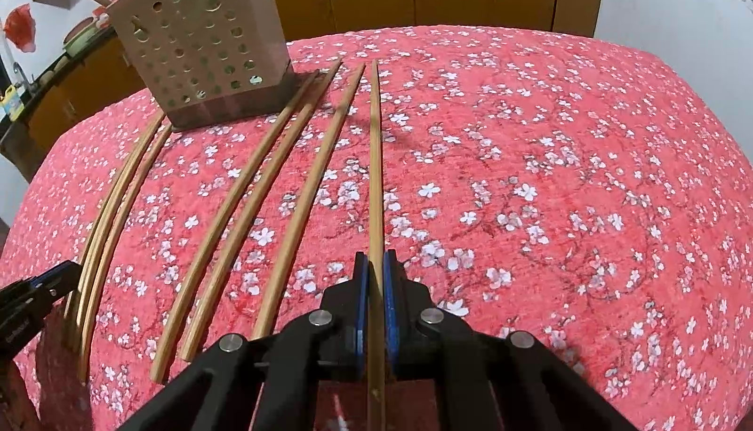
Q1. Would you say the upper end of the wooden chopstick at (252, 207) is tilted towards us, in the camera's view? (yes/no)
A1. No

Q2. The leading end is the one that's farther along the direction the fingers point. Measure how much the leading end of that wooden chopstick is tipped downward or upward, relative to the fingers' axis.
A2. 38 deg up

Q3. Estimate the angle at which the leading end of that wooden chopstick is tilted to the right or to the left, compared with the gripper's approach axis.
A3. 16 deg right

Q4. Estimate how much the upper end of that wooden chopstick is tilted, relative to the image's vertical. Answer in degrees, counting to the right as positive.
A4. 27

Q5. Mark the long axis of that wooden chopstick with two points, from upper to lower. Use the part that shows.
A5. (339, 61) and (187, 361)

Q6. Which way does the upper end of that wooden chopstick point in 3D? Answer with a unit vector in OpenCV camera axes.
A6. [0.22, -0.83, 0.52]

